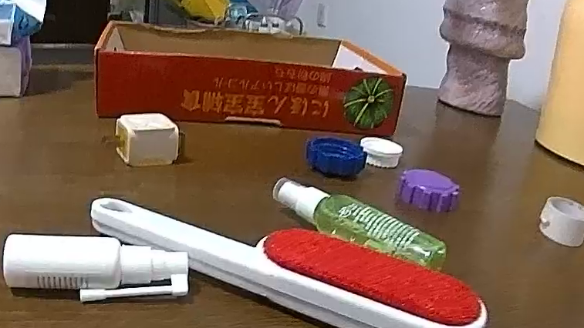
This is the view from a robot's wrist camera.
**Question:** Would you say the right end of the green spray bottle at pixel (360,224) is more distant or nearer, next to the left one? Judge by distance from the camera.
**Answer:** Nearer

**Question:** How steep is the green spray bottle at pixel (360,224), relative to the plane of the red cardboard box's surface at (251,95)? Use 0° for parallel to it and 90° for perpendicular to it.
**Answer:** 53°

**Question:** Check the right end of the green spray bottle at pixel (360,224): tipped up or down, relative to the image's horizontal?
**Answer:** Down

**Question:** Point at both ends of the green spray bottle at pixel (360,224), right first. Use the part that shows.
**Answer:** (445,260) and (273,189)

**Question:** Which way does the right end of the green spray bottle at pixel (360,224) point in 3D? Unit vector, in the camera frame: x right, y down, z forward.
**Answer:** (0.75, 0.26, -0.60)

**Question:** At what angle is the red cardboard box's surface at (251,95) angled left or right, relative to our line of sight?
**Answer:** 9° right

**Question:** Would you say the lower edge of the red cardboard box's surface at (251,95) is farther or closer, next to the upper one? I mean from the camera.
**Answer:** Farther

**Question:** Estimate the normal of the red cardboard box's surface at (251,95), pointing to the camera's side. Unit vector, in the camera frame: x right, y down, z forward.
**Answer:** (0.21, 0.40, -0.89)

